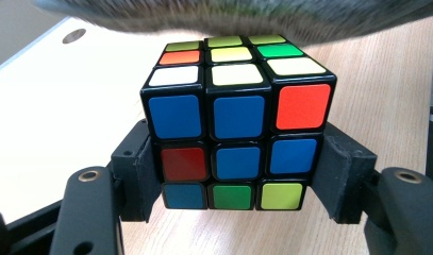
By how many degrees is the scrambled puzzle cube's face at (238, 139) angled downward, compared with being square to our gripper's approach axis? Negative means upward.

11

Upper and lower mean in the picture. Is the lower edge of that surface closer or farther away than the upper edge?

farther away

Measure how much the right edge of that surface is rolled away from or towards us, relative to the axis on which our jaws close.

towards by 1°

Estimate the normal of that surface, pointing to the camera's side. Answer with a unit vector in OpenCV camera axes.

(0.01, 0.50, -0.87)

